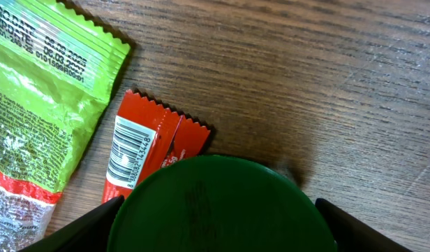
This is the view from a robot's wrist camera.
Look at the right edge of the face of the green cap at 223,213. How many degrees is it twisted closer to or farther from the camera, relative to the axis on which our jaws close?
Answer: 6 degrees farther from the camera
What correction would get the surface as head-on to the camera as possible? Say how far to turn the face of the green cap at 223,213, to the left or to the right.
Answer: turn it 7 degrees to the left
